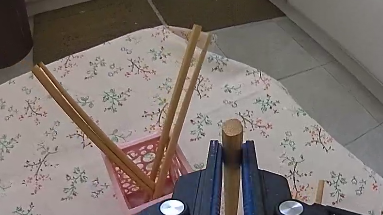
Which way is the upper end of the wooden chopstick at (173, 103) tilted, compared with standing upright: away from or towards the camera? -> away
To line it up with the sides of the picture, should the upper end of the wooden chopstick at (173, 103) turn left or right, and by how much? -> turn it 16 deg left
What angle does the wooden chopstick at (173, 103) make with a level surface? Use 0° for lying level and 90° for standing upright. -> 55 deg
